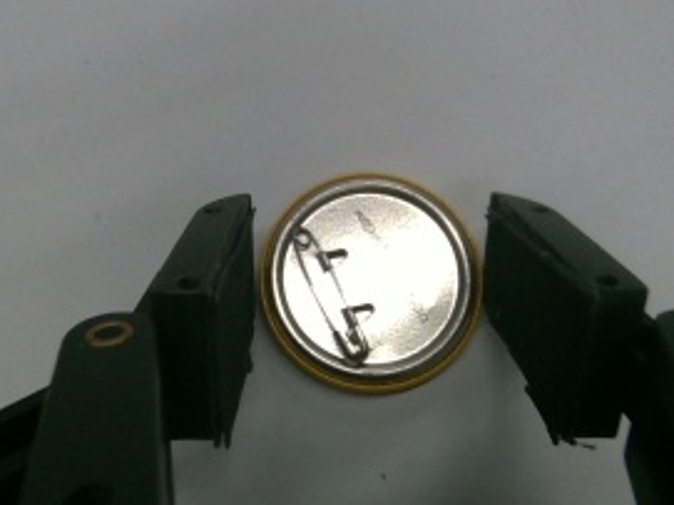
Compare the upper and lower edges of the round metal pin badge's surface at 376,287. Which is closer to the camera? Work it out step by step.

Normal (right, down, forward): (0.04, -0.28, -0.96)
Result: lower

